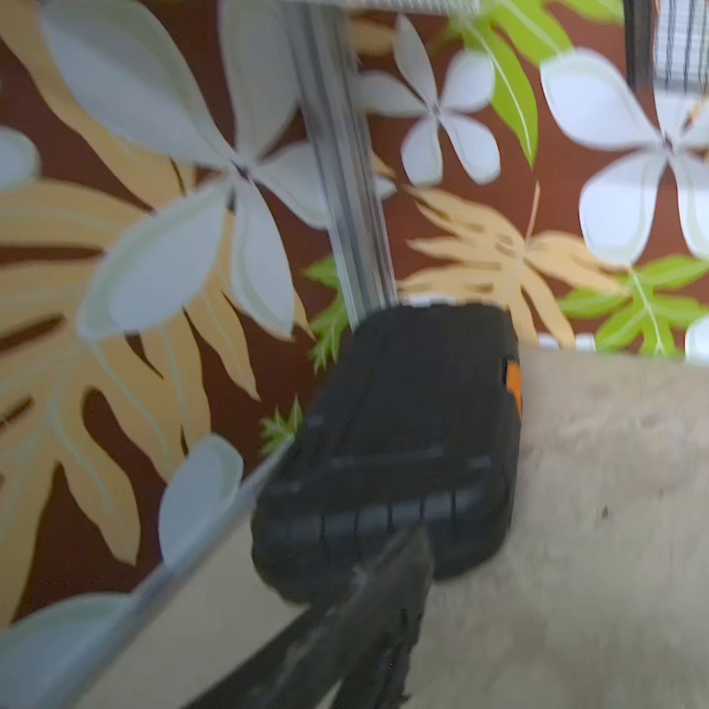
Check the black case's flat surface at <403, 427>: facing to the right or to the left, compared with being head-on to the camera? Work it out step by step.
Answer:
Normal (right, down, forward): [-0.20, -0.83, -0.52]
Result: Left
